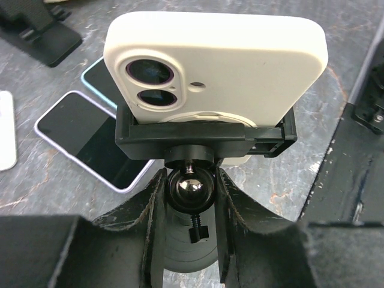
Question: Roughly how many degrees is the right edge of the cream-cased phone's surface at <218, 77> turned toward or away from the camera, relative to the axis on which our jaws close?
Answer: 1 deg toward

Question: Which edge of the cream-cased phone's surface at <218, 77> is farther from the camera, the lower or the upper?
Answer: lower

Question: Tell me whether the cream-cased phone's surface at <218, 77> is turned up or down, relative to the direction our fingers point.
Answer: down

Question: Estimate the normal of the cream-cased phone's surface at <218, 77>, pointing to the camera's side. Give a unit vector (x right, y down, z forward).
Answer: x=-0.02, y=0.94, z=-0.35

